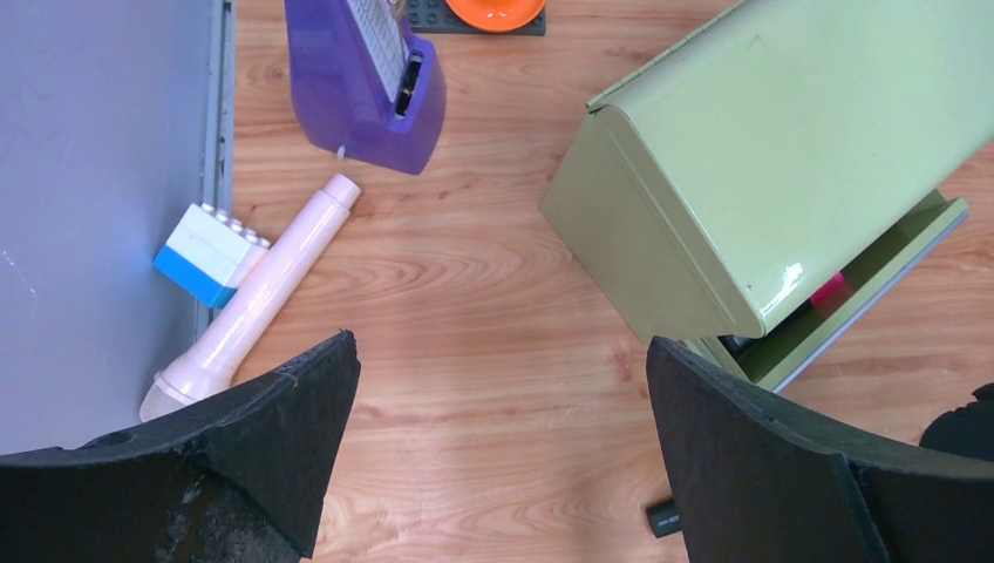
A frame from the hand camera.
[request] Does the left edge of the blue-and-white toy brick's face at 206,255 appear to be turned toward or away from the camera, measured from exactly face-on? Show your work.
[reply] Normal (right, down, forward): (-0.12, -0.14, -0.98)
Result: away from the camera
